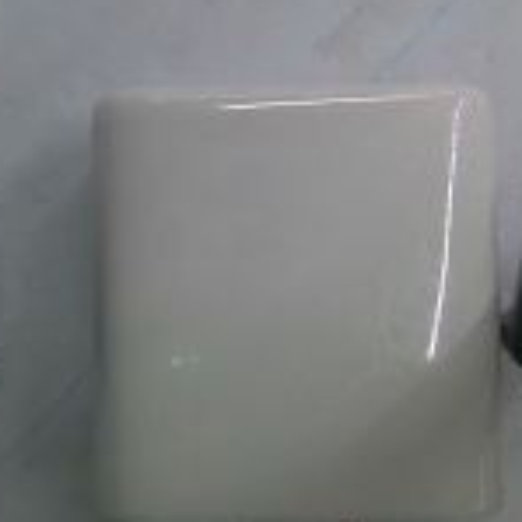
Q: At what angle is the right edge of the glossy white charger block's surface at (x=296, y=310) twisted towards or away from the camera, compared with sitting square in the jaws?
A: 0 degrees
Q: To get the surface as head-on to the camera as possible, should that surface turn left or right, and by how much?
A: turn it 8 degrees left
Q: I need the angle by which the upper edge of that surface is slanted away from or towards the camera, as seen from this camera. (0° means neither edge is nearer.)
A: 4 degrees towards
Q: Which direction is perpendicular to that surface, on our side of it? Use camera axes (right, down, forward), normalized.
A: [0.09, 0.01, -1.00]
